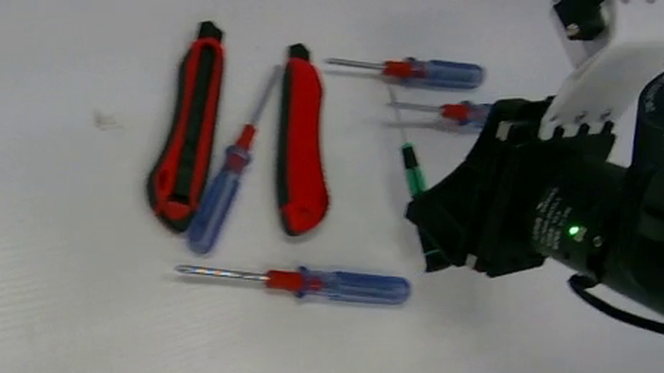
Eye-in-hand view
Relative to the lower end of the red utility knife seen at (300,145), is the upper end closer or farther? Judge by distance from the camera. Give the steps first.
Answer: Ends: upper (301,44); lower (299,236)
Axis, lower to upper (right, down, forward): [-0.02, -0.90, 0.44]
Result: farther
